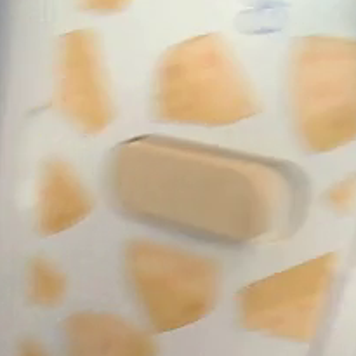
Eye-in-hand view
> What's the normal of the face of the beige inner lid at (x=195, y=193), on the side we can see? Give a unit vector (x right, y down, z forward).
x=-0.13, y=0.14, z=-0.98
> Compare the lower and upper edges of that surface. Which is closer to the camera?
upper
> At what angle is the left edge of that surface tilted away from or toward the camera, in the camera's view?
away by 6 degrees
